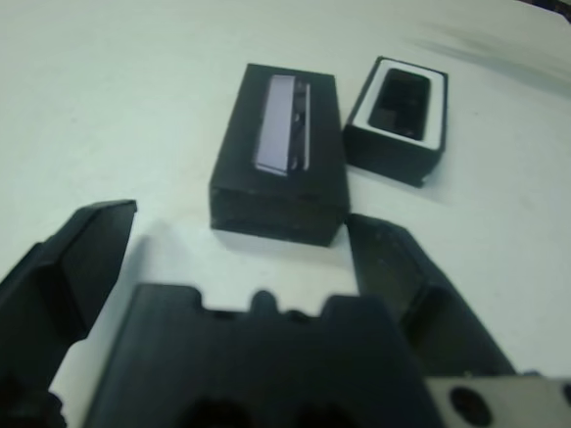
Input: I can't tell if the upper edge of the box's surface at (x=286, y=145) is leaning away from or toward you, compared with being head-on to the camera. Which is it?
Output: Away from me
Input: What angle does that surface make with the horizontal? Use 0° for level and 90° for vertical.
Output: 1 deg
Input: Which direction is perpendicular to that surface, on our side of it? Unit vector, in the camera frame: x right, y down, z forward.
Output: (0.19, -0.64, -0.74)
